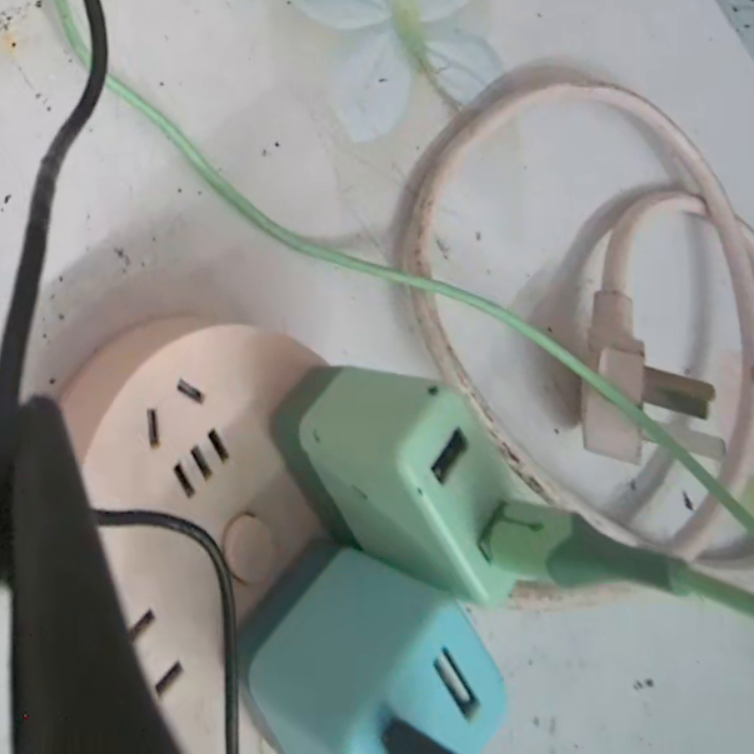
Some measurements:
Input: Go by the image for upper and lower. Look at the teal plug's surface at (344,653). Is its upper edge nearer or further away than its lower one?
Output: Further away.
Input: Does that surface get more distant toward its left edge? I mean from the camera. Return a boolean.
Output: True
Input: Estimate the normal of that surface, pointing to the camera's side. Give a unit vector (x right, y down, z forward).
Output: [-0.44, -0.78, -0.44]
